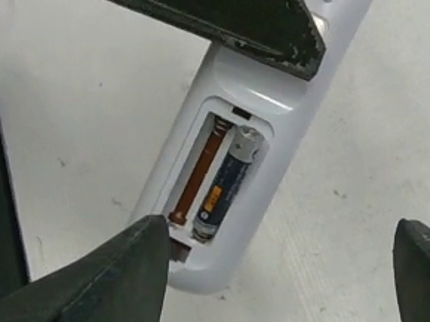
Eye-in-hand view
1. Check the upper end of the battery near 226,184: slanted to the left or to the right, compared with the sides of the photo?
to the right
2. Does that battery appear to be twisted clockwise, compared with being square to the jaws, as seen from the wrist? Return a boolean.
true
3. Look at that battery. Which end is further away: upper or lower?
the lower end
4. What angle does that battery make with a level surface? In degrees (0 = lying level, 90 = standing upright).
33 deg
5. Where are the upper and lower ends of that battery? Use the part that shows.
255,129 and 197,240
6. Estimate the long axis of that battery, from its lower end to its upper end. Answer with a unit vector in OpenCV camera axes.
[0.44, -0.87, -0.22]
